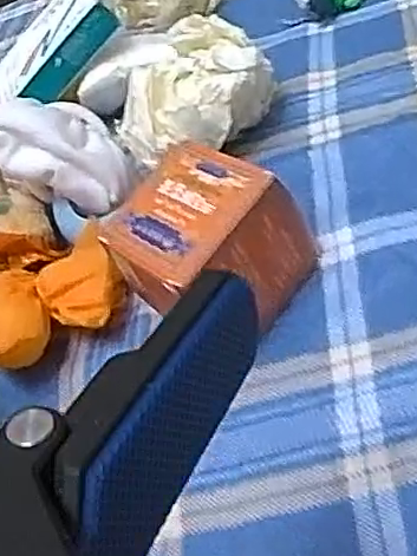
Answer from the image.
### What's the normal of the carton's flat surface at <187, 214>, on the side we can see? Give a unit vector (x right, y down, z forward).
[-0.42, -0.58, -0.70]

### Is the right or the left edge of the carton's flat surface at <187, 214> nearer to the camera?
right

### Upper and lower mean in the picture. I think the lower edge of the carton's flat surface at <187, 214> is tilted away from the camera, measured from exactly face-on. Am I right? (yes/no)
no

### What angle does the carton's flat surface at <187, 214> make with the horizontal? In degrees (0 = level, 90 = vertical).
1°

